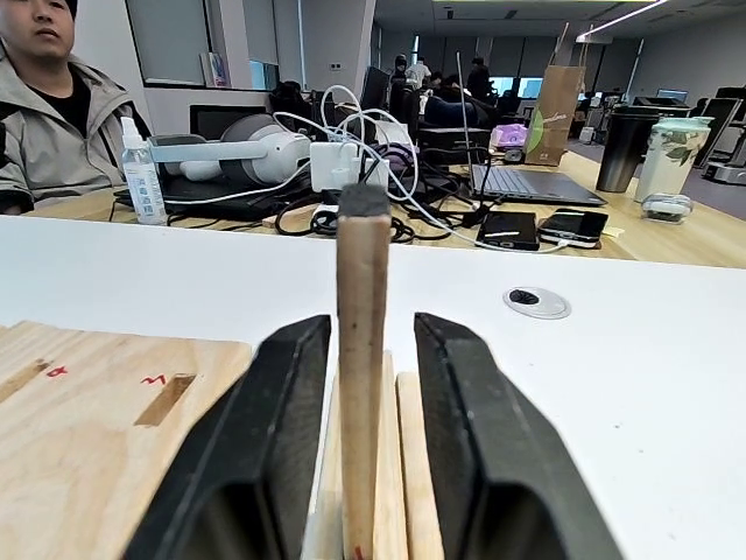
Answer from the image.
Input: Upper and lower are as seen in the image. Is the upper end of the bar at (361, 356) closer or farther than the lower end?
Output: Closer.
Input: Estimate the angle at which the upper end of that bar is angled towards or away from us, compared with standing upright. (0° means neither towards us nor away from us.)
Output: Away from us by 6°.
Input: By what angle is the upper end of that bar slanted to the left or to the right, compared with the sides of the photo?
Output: To the right by 2°.
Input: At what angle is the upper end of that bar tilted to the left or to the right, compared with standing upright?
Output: To the right by 1°.
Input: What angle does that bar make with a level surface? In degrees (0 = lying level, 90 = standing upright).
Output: 84°.
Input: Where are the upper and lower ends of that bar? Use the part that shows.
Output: (366, 184) and (355, 559)
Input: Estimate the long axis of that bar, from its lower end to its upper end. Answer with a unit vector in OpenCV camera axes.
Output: x=0.04, y=-0.94, z=-0.34
